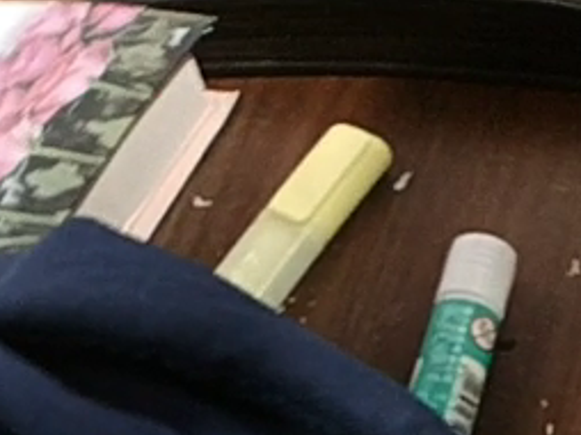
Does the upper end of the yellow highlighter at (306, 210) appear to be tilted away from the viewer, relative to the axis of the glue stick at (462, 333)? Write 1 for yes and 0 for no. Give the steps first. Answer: Ends: upper (373, 131); lower (242, 291)
Axis, lower to upper (right, down, forward): [0.58, -0.73, 0.37]
Other ends: upper (490, 234); lower (434, 432)
Other axis, lower to upper: [0.33, -0.76, 0.56]
Result: 0
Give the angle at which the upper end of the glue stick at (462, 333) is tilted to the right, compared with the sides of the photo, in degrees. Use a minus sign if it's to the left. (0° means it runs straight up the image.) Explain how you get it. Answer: Ends: upper (490, 234); lower (434, 432)
Result: 16
